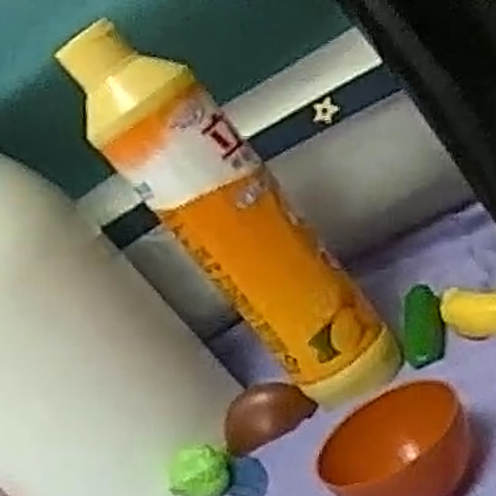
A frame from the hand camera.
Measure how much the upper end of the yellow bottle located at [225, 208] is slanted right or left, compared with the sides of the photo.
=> left by 39°
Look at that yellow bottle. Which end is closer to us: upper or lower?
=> the upper end
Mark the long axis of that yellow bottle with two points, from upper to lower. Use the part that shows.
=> [76, 35] and [370, 392]
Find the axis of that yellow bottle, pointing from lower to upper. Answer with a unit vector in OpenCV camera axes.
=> (-0.60, -0.78, -0.21)
